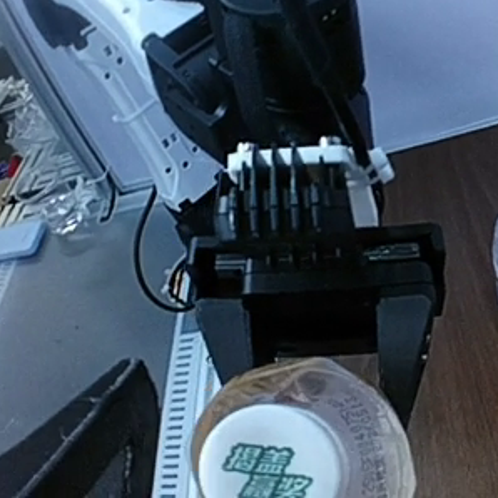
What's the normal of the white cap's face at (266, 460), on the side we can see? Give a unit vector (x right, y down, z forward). [-0.16, -0.43, -0.89]
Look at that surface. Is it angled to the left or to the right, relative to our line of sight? Left.
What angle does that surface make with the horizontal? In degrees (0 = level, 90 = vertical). 21 deg.
